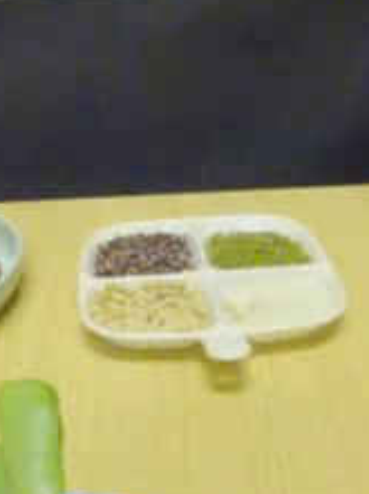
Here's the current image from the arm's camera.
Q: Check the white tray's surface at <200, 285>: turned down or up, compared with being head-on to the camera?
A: Up.
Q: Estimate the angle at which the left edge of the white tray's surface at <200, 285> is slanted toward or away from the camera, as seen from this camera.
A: 1 degree away from the camera.
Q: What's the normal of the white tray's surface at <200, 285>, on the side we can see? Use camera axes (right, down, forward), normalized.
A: [-0.03, -0.89, -0.46]
